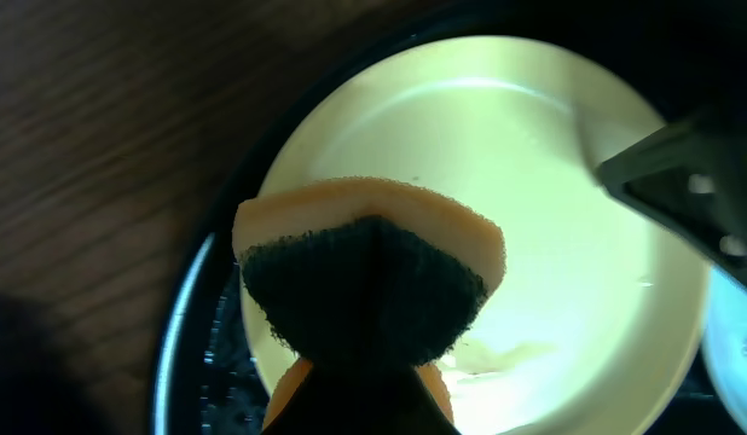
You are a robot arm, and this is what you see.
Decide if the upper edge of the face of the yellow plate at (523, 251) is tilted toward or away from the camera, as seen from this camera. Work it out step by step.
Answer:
Normal (right, down, forward): x=0.09, y=0.10, z=-0.99
Result: toward the camera
